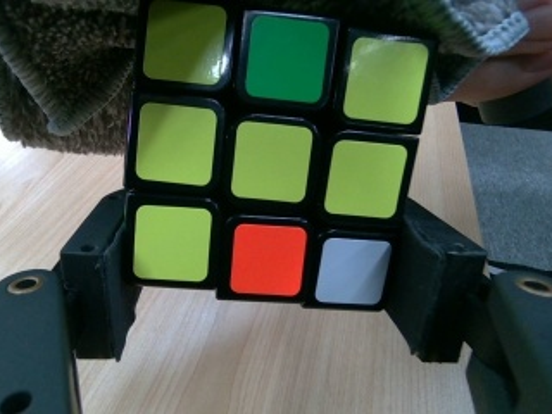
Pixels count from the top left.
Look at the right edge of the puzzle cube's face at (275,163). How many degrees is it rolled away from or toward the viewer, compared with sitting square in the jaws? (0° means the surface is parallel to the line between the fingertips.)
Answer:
Away by 1 degree.
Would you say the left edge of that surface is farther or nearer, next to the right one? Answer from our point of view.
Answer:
Nearer.
